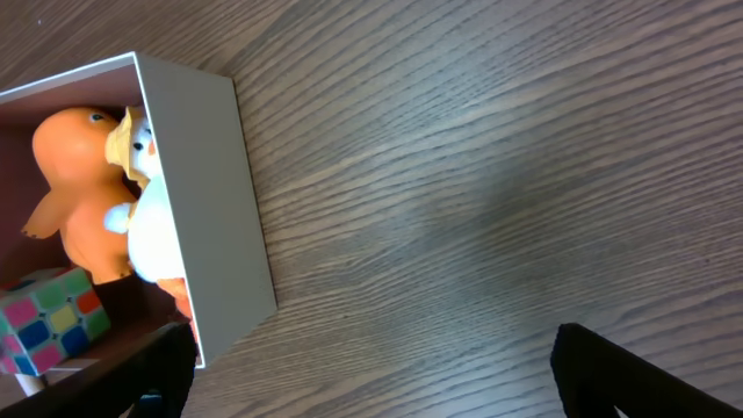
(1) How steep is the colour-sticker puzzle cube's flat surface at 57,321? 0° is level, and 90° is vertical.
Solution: 90 degrees
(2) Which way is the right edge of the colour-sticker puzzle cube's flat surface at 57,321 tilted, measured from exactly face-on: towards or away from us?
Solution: Away
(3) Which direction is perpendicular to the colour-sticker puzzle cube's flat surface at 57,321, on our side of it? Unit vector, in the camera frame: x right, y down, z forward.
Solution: x=0.94, y=-0.18, z=-0.28
